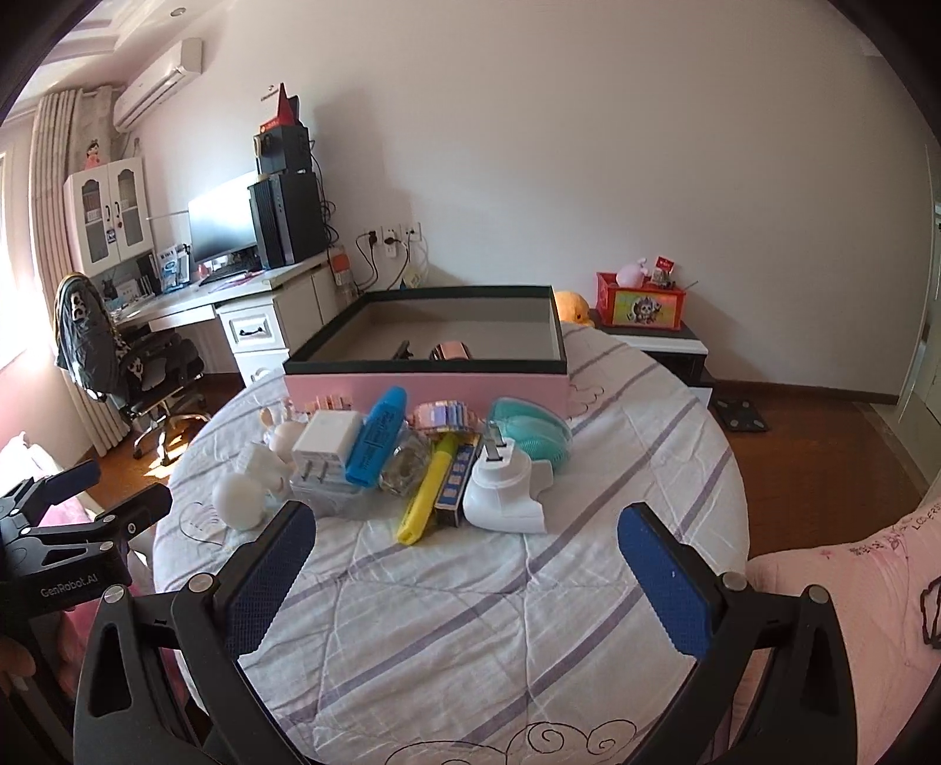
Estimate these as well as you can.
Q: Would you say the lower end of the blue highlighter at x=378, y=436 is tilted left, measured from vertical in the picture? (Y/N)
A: Y
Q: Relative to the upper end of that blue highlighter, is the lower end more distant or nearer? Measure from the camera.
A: nearer
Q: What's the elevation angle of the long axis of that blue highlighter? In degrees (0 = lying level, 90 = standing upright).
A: 4 deg
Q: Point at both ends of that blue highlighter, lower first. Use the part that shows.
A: x=356, y=486 and x=400, y=387
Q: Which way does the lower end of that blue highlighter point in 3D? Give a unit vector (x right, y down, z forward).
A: [-0.11, 0.56, -0.82]
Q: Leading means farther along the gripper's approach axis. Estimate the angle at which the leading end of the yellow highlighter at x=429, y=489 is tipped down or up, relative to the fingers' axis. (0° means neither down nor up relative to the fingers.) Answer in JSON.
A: {"direction": "up", "degrees": 22}
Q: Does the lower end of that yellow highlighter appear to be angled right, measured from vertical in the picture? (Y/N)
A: N
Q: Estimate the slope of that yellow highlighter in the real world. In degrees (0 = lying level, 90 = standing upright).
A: 3 deg
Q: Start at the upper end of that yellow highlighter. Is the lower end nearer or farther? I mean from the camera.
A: nearer
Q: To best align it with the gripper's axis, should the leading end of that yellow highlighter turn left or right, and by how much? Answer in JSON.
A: {"turn": "left", "degrees": 16}
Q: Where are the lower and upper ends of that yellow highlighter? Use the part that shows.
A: x=405, y=545 and x=453, y=433
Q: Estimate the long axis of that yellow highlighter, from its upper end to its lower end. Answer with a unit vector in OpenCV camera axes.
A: [-0.24, 0.54, -0.81]
